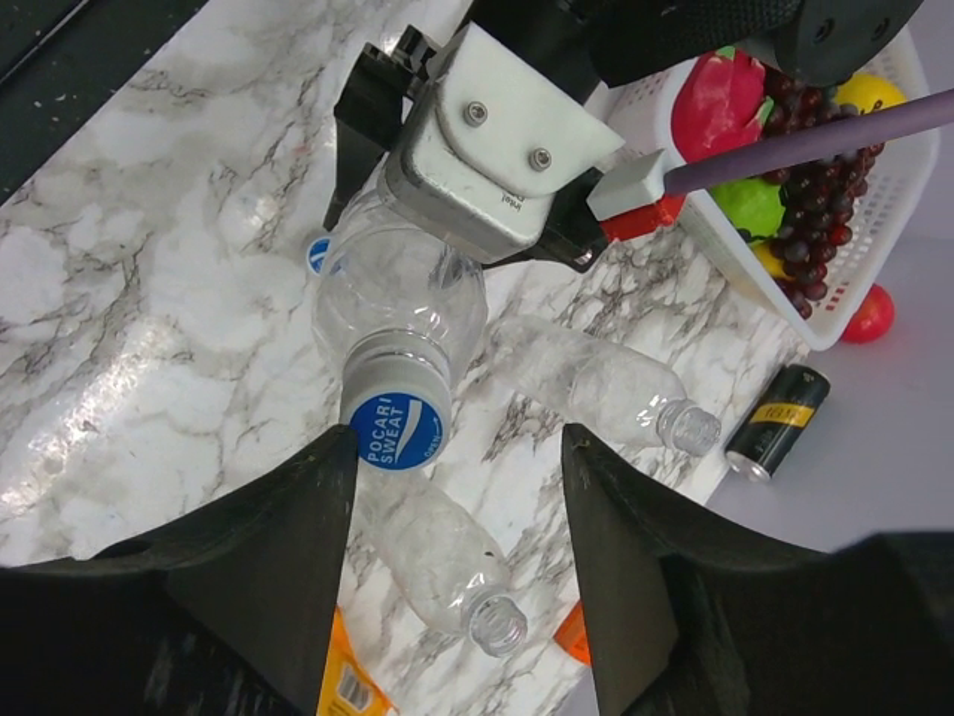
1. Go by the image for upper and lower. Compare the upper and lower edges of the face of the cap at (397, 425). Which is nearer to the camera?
the upper edge
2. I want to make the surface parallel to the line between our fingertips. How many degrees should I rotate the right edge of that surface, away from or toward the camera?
turn it 7 deg toward the camera
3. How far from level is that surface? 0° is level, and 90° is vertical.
25 deg
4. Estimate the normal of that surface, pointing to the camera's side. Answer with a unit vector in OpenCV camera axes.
x=0.13, y=0.44, z=-0.89
